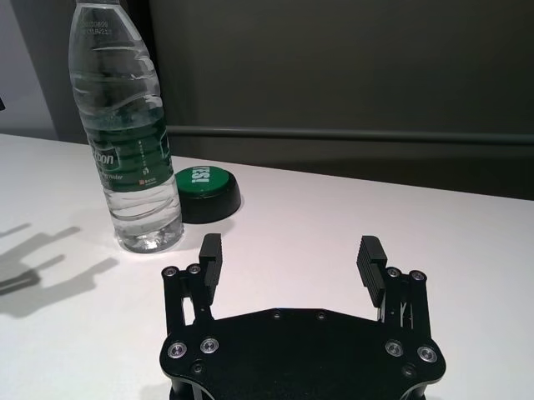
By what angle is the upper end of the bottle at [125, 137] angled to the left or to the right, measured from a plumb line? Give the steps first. Ends: upper [90, 0]; lower [155, 251]
Axis, lower to upper (right, down, forward): [-0.04, -0.87, -0.49]
Up: [0.00, -0.86, -0.51]
Result: left by 1°
